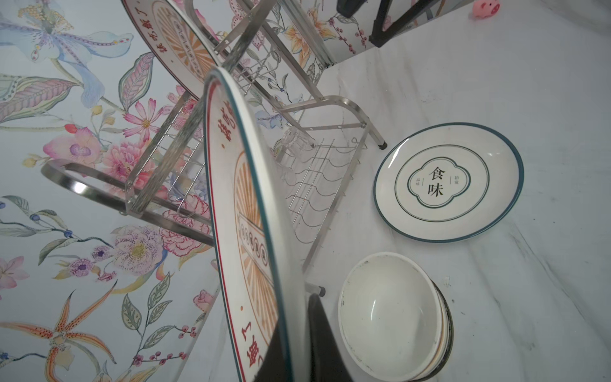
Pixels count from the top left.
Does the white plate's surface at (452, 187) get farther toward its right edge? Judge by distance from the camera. No
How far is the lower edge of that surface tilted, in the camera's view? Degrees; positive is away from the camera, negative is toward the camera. -29
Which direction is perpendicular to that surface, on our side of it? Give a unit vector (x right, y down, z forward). x=-0.61, y=-0.46, z=-0.64
